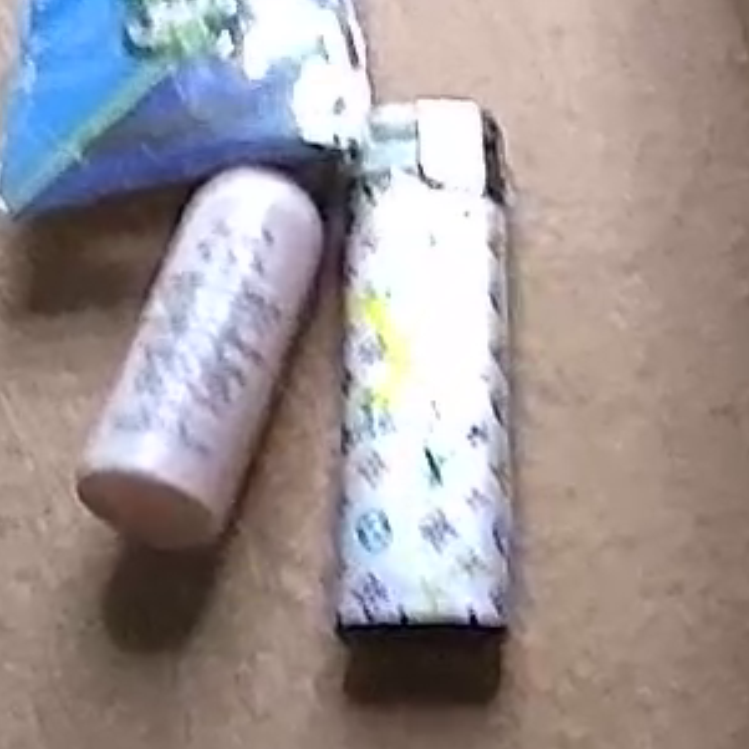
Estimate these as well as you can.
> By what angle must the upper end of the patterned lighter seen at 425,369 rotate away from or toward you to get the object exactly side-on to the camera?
turn it toward me by 32°
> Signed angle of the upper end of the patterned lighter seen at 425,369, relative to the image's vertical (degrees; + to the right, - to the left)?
0
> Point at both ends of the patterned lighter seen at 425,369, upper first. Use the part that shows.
418,100 and 421,639
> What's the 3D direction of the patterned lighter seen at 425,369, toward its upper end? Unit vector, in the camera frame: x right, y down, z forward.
(0.02, -0.86, 0.51)
